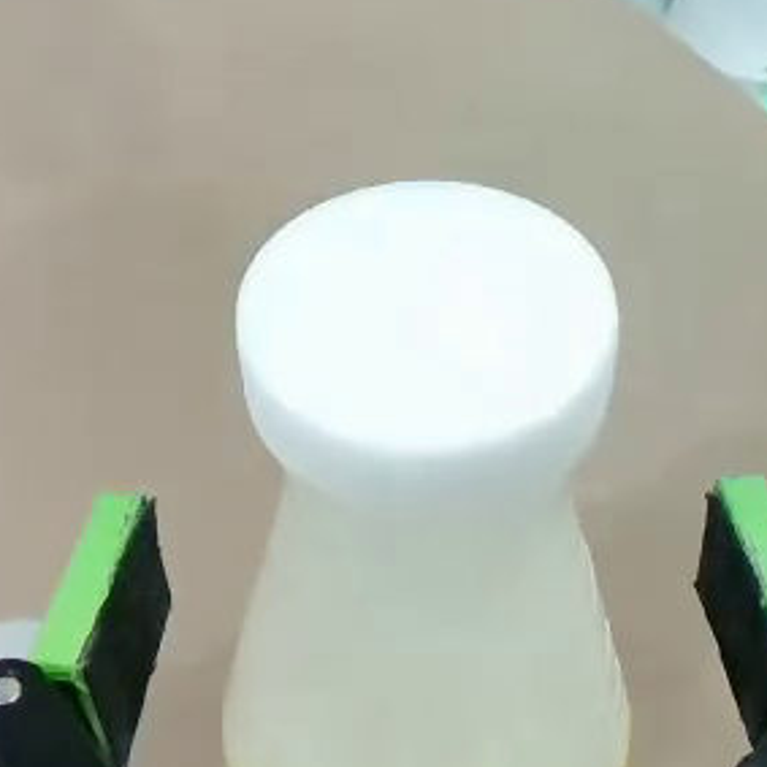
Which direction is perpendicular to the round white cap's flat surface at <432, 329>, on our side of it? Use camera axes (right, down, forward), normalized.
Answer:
(-0.05, -0.62, -0.78)
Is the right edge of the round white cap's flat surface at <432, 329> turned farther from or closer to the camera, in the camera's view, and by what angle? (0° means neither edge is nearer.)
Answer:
1 deg closer to the camera.
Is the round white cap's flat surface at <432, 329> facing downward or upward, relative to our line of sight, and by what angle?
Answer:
41 deg upward.
